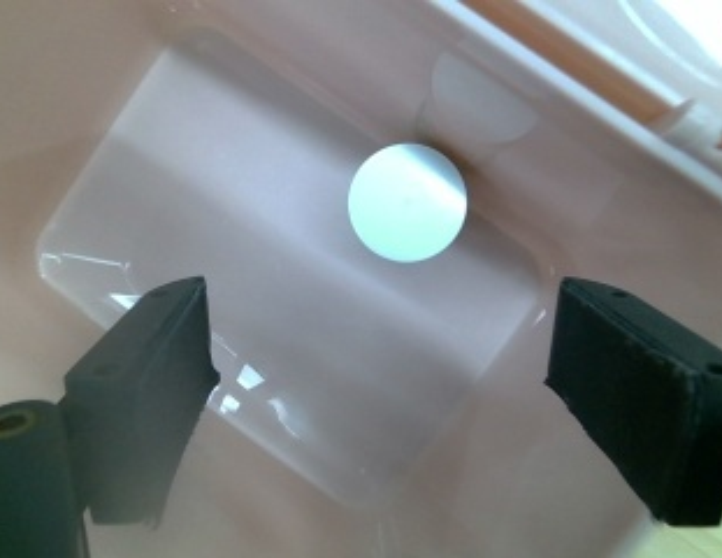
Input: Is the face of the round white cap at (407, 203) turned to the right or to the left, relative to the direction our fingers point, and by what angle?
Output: left by 4°
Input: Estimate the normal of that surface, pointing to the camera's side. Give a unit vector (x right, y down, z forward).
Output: [-0.02, 0.02, -1.00]
